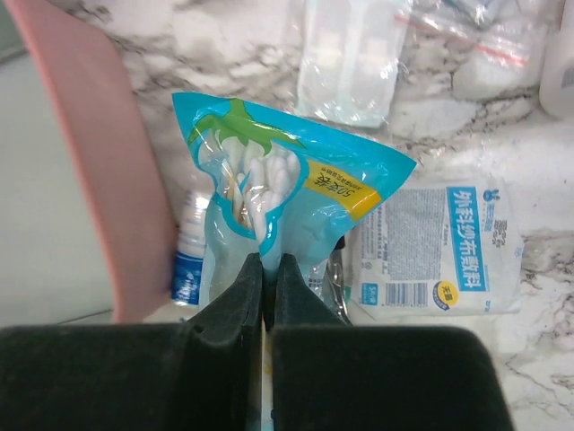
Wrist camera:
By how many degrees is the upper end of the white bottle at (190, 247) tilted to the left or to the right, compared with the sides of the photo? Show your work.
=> Ends: upper (196, 191); lower (185, 305)
Result: 6 degrees right.
